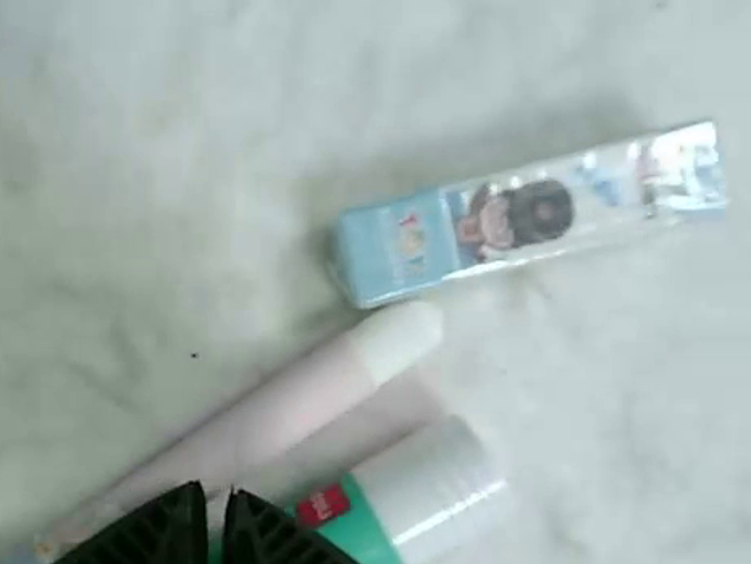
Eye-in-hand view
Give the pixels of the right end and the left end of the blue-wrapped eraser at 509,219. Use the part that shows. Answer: 721,162 and 332,267
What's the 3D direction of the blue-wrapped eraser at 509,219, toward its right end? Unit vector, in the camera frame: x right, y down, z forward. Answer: [0.96, -0.25, 0.09]
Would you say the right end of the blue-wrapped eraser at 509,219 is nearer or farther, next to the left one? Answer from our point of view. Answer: Farther
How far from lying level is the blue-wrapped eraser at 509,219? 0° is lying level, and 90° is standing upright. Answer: 1°
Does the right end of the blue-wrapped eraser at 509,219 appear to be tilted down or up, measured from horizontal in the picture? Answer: Up
